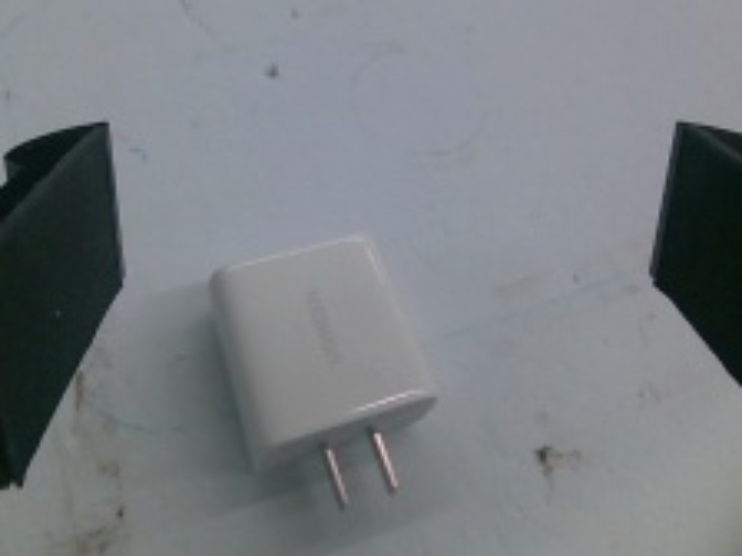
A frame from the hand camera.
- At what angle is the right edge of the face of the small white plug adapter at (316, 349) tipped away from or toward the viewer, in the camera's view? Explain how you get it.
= Normal (right, down, forward): x=0.10, y=-0.47, z=-0.88
Result: 2 degrees away
